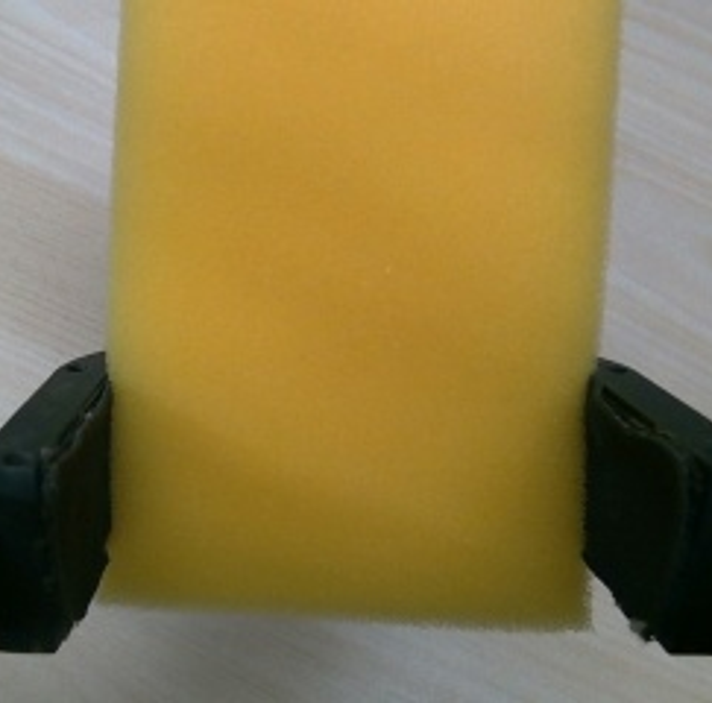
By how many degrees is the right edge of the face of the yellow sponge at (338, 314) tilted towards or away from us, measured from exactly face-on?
2 degrees away
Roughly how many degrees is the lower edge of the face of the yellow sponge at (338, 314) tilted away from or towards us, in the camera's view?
0 degrees
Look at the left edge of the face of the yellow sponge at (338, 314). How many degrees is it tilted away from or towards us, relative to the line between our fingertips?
3 degrees away
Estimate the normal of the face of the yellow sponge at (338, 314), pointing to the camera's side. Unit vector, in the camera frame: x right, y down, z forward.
(0.06, 0.05, -1.00)
